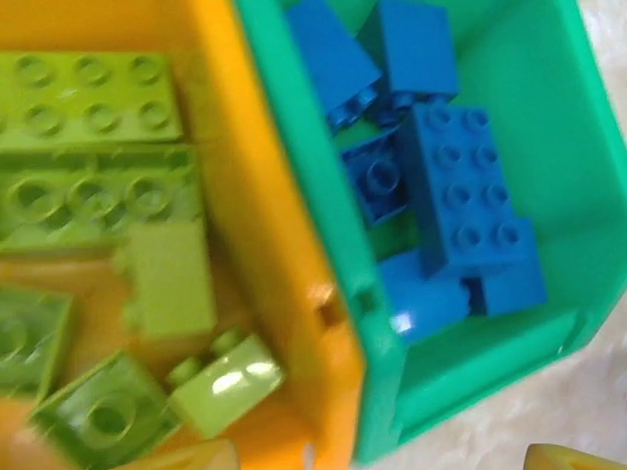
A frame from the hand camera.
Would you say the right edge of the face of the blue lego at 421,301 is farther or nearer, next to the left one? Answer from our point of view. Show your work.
Normal (right, down, forward): [0.28, -0.22, -0.93]
Result: farther
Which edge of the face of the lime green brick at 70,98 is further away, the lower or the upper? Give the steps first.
Normal (right, down, forward): [0.27, -0.23, -0.93]
Result: the upper edge
